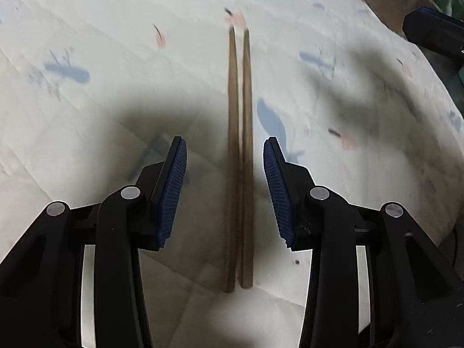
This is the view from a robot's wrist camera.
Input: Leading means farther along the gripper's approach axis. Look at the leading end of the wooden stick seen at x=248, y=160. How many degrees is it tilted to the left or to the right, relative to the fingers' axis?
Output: to the right by 3 degrees
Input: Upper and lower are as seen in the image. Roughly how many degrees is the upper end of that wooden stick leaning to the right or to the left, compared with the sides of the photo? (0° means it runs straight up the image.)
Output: 0 degrees
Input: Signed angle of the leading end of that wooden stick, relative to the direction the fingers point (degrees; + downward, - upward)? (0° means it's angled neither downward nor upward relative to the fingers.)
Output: -32
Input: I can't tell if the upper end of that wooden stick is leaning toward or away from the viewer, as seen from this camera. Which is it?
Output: away from the viewer
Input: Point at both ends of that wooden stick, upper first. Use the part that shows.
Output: x=245, y=28 and x=246, y=288
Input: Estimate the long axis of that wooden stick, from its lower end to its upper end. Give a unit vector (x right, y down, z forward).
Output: x=0.03, y=-0.93, z=0.38
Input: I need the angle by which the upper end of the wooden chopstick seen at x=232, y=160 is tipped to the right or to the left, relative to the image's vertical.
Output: to the right by 1 degree
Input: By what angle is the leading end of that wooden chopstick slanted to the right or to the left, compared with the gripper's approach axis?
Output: to the right by 2 degrees
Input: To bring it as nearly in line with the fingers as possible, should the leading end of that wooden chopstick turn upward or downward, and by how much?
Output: turn it downward by 32 degrees
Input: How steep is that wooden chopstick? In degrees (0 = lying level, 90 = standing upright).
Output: 0 degrees
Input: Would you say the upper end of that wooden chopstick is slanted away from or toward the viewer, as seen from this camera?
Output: away from the viewer
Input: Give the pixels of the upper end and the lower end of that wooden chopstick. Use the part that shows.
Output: x=233, y=25 and x=230, y=292
